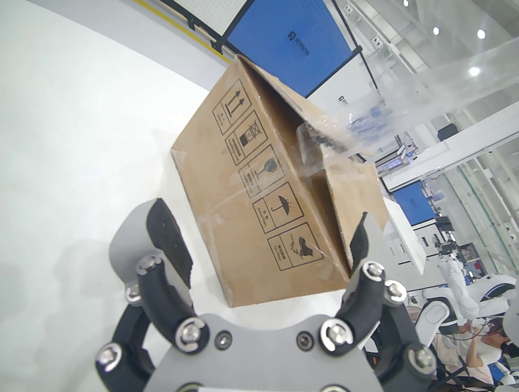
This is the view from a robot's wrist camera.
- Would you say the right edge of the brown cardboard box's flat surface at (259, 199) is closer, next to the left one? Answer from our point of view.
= Yes
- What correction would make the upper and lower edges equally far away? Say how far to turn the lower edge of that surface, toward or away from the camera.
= Turn it toward the camera by 8°
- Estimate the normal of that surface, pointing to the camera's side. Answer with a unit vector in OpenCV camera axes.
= (-0.60, 0.10, -0.80)
